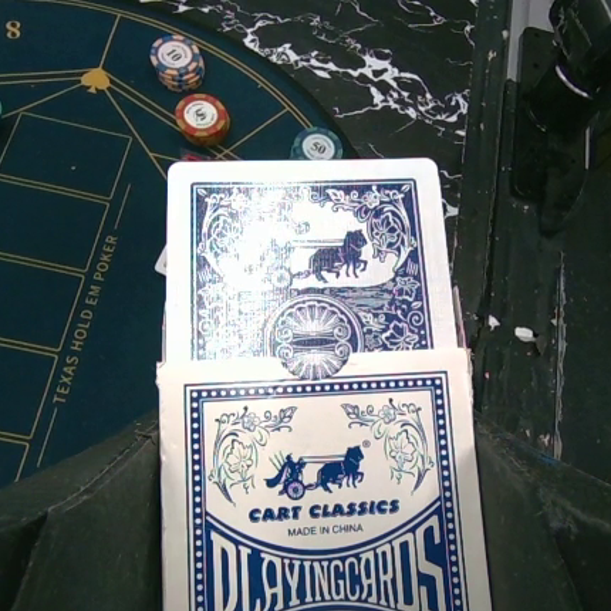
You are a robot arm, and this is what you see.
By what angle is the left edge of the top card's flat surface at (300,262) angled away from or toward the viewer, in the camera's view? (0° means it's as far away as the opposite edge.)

1° toward

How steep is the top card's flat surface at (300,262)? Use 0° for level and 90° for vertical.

7°

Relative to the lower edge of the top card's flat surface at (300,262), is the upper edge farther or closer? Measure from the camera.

Farther

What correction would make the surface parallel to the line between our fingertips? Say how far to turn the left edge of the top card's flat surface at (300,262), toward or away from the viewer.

Turn it 3° away from the viewer

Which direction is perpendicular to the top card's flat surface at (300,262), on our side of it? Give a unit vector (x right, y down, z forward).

(0.02, -0.33, -0.94)

